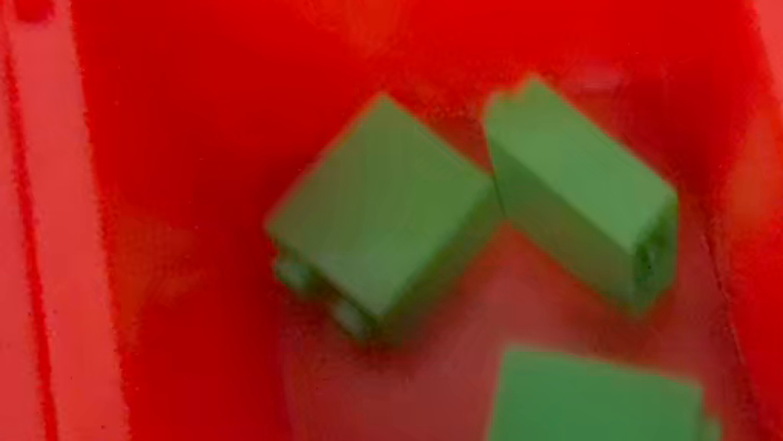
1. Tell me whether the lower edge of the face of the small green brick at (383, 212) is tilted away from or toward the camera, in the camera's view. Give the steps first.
Normal (right, down, forward): [-0.20, -0.47, -0.86]
Result: Toward
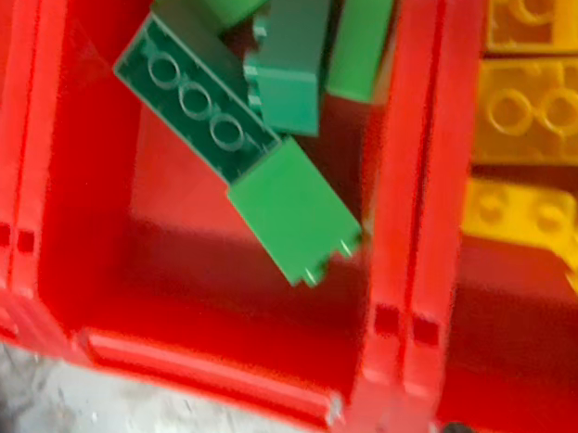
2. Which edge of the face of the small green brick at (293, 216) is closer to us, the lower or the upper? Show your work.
Normal (right, down, forward): [-0.10, 0.17, -0.98]
Result: Upper
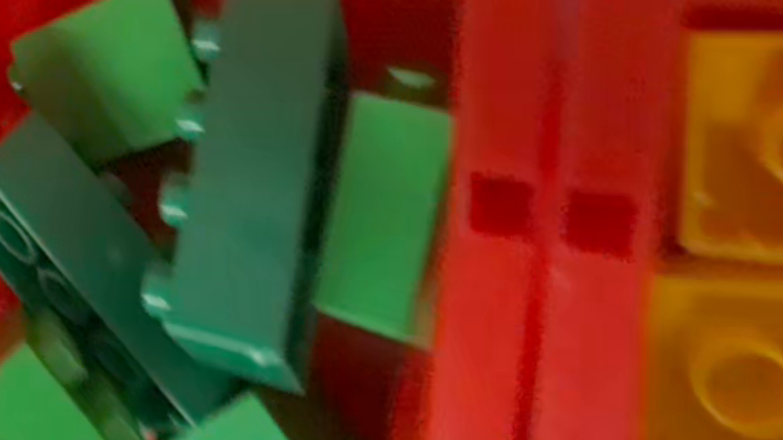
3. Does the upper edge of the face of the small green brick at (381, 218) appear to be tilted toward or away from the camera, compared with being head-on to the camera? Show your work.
Normal (right, down, forward): [-0.10, 0.20, -0.98]
Result: Toward
